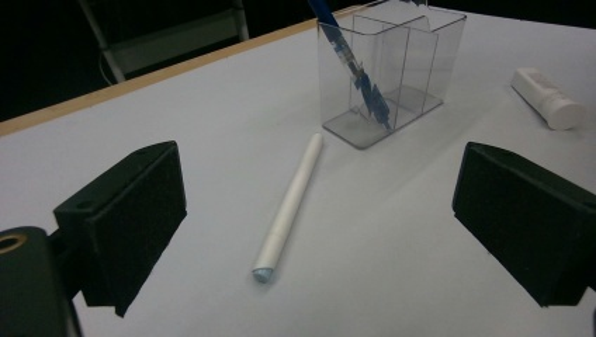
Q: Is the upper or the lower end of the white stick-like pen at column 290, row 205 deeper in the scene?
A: upper
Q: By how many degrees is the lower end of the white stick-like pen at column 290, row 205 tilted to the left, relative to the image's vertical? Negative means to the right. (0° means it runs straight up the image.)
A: 23
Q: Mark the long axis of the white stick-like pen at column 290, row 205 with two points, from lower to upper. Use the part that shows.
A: column 258, row 281 and column 320, row 134
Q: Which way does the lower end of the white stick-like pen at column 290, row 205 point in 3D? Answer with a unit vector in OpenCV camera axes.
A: [-0.29, 0.65, -0.70]
